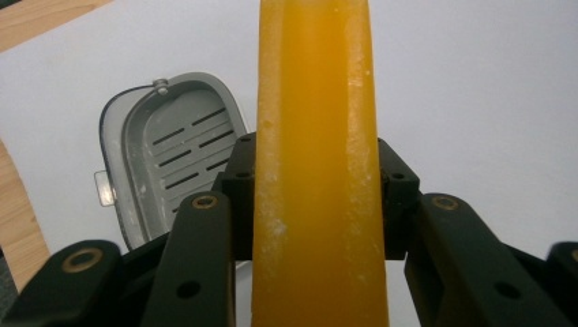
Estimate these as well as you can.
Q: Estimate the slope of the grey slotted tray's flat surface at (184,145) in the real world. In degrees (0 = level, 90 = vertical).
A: 14 degrees
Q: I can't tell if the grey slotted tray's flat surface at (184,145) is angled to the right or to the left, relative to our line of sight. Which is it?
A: Left
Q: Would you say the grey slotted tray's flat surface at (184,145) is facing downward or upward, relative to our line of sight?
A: Up
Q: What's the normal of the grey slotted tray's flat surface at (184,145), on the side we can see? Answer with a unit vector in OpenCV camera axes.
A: [-0.20, -0.12, -0.97]
